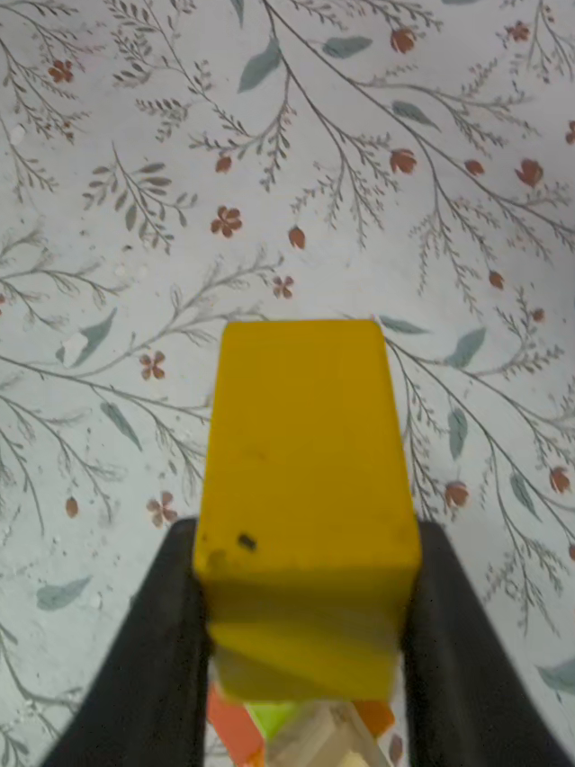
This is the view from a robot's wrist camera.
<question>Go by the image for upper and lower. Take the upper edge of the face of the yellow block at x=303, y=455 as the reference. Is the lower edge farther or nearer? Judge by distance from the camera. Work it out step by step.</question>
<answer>Normal (right, down, forward): (-0.03, -0.64, -0.77)
Result: nearer</answer>
